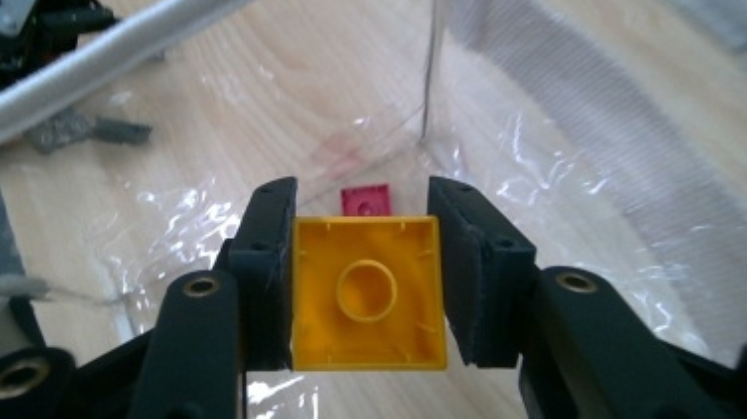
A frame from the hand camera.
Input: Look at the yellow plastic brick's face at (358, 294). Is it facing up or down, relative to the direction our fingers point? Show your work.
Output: Normal (right, down, forward): [0.12, -0.11, -0.99]
Fingers: [-0.11, -0.36, 0.93]
Result: Up.
